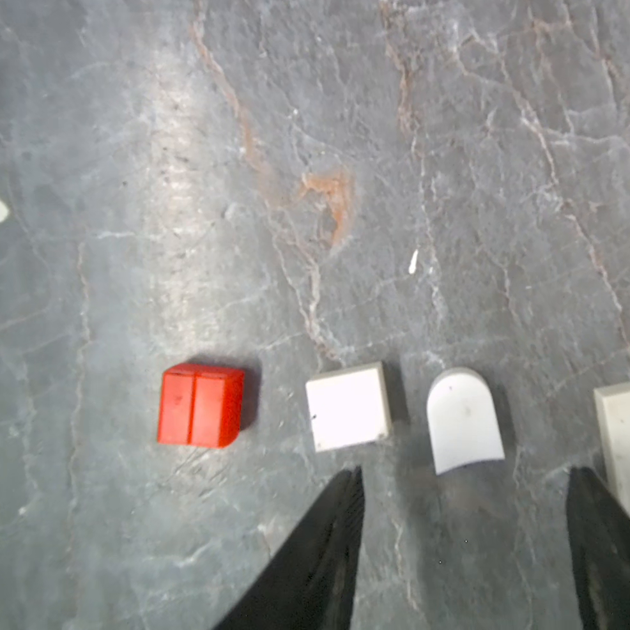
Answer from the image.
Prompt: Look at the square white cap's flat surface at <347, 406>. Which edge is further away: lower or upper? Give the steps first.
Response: Normal (right, down, forward): (-0.29, 0.09, -0.95)
Result: Lower.

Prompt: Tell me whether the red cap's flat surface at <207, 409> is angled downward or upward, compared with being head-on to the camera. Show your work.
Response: Normal (right, down, forward): (-0.28, 0.13, -0.95)
Result: Down.

